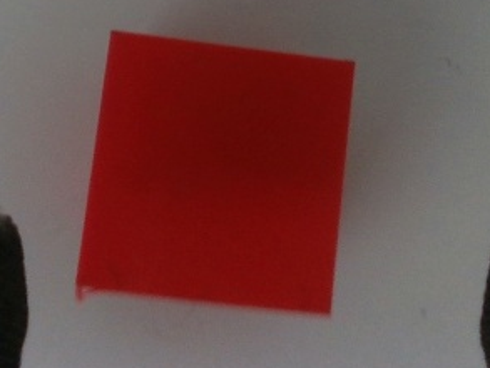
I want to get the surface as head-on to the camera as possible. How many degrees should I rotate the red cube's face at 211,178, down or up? Turn it 5 degrees up
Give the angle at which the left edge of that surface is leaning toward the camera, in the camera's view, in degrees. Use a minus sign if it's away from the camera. 4
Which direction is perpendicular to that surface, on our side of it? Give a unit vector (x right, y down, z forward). x=0.11, y=0.09, z=-0.99
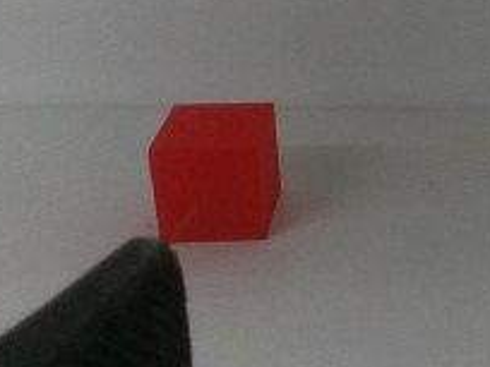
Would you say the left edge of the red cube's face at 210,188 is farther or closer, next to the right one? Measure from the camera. Farther
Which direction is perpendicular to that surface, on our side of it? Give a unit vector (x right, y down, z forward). x=-0.11, y=0.50, z=-0.86
